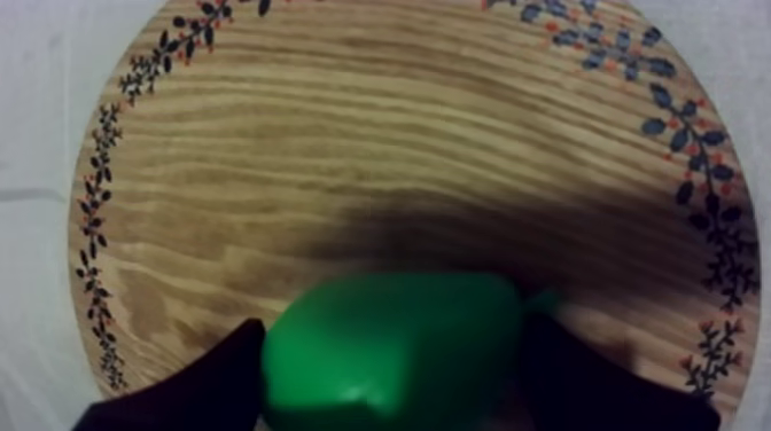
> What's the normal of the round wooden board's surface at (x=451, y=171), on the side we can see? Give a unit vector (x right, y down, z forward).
(-0.32, 0.16, -0.93)
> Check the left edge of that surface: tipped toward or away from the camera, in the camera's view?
Away.
